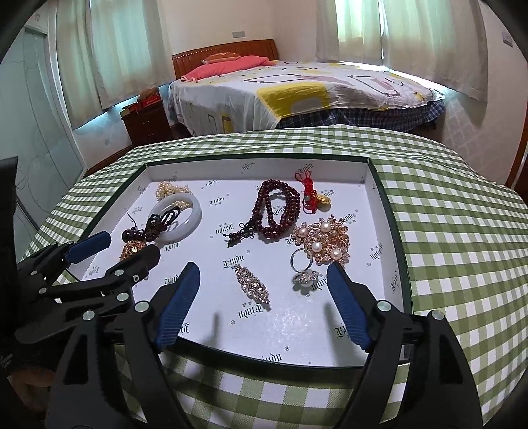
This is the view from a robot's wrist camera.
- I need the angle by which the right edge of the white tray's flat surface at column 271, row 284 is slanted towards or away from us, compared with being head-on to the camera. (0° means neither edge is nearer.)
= towards by 6 degrees
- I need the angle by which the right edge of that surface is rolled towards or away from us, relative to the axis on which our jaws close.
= towards by 7 degrees
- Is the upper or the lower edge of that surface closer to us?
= lower
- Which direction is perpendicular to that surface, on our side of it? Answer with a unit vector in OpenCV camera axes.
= (-0.12, -0.71, -0.70)
